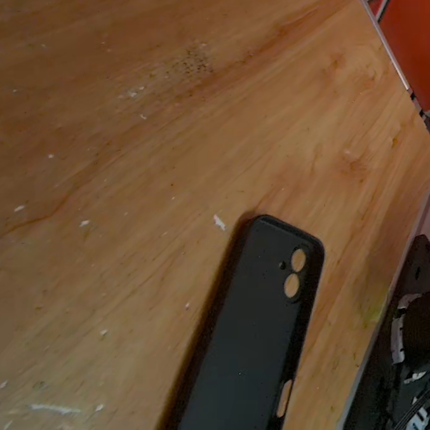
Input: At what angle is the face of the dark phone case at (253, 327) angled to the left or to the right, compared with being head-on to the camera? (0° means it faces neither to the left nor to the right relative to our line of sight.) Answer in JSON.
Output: {"direction": "right", "degrees": 48}
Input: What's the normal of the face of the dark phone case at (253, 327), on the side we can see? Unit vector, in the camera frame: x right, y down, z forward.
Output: x=0.70, y=-0.15, z=-0.70
